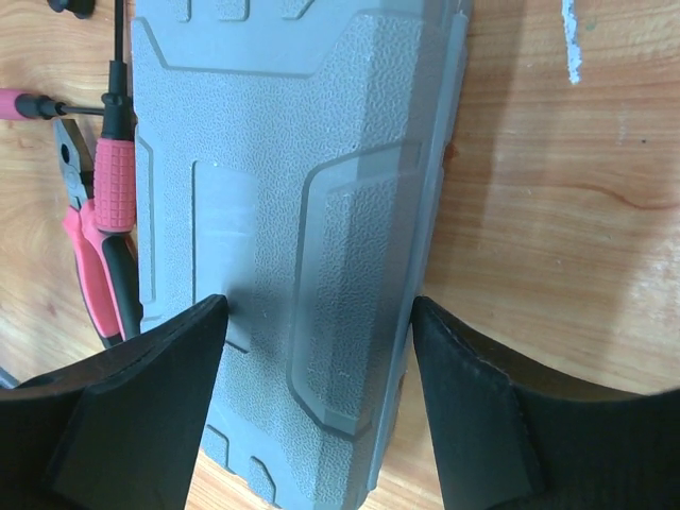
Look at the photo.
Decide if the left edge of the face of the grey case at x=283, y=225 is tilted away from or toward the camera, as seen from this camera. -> away from the camera
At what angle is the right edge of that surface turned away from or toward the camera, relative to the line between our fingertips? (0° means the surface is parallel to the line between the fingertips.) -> 33 degrees toward the camera
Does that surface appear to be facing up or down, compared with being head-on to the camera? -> down
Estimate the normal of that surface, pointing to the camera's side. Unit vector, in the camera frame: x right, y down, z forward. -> x=-0.54, y=0.21, z=-0.81
